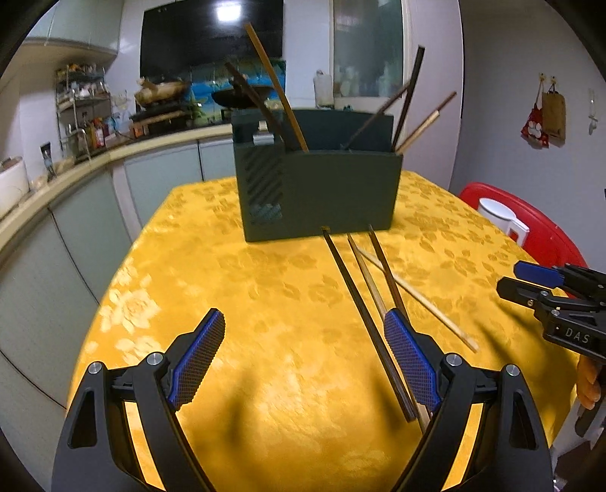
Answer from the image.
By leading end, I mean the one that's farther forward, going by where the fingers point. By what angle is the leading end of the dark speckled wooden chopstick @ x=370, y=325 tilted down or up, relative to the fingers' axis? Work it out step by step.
Ends: upper x=322, y=229; lower x=412, y=421
Axis, lower to upper (right, down, forward): (-0.18, -0.54, 0.82)
Fingers: (-0.01, -0.24, 0.97)
Result: up by 19 deg
